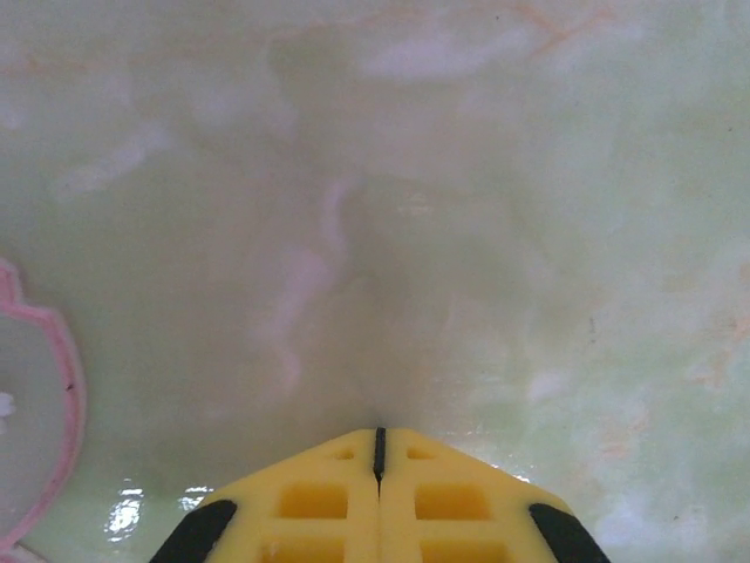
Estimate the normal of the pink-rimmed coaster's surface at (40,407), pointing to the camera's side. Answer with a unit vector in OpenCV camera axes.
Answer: x=0.20, y=0.25, z=-0.95
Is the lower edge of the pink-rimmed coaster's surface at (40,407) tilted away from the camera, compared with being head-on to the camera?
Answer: Yes.
